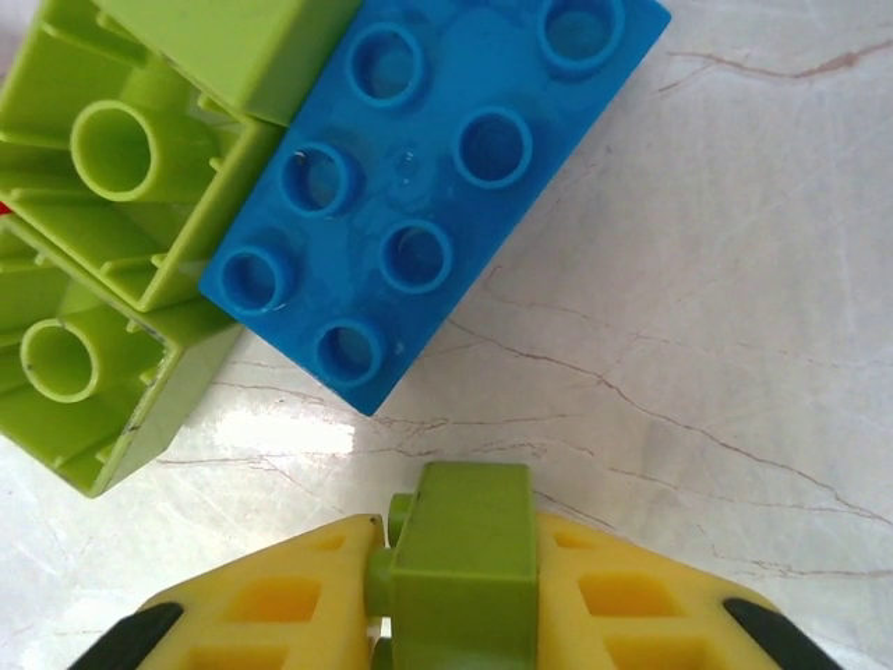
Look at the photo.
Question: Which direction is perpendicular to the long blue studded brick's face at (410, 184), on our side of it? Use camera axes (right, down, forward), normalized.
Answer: [-0.12, 0.23, -0.97]

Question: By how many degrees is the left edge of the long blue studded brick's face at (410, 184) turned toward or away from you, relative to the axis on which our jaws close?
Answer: 7 degrees away from me.

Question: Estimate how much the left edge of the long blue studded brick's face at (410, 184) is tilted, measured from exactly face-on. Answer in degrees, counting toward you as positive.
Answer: -10

